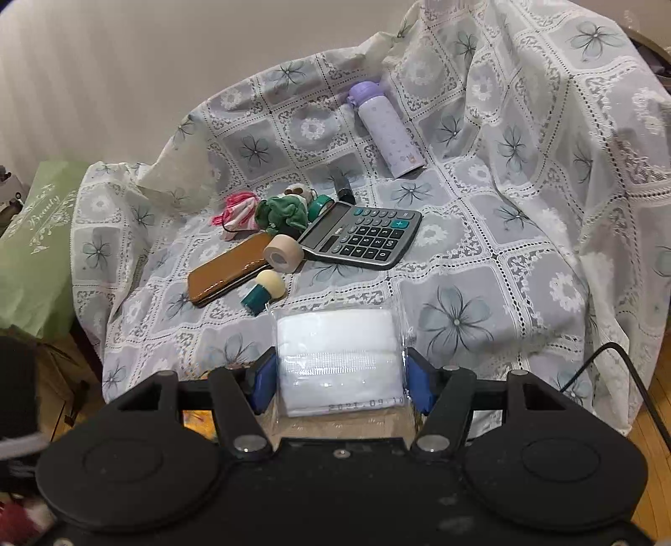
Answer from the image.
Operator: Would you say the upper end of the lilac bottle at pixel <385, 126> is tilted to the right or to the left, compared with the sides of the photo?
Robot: left
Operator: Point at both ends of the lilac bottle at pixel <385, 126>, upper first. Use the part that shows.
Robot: <359, 82> and <408, 172>
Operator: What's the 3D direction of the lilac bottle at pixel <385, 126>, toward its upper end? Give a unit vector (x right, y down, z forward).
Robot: x=-0.43, y=-0.90, z=-0.10
